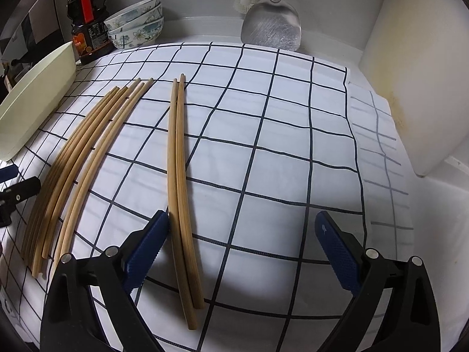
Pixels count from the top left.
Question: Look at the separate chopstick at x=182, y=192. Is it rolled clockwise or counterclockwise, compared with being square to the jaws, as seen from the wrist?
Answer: CCW

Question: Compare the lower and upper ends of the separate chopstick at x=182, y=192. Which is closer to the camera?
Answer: lower

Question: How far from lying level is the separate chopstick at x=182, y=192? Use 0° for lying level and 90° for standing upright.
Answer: 1°

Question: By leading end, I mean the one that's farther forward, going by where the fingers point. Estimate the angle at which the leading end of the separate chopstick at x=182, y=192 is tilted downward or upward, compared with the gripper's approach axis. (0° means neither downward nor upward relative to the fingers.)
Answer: 45° up

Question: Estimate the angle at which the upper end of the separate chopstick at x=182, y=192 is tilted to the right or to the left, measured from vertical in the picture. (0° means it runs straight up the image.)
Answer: 4° left

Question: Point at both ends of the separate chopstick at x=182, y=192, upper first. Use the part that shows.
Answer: x=182, y=73 and x=200, y=309

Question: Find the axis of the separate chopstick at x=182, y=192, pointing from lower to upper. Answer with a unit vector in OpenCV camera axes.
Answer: [-0.19, -0.87, 0.46]

